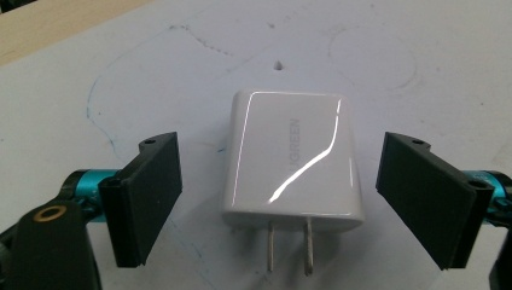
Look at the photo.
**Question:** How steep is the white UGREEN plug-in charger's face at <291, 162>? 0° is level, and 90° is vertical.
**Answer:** 4°

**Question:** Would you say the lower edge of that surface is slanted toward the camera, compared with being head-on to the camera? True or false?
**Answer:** true

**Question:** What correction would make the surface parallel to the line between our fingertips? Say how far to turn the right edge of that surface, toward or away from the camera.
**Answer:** 0°

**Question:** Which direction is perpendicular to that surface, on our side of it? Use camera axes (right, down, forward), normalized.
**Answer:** x=0.01, y=-0.40, z=-0.92

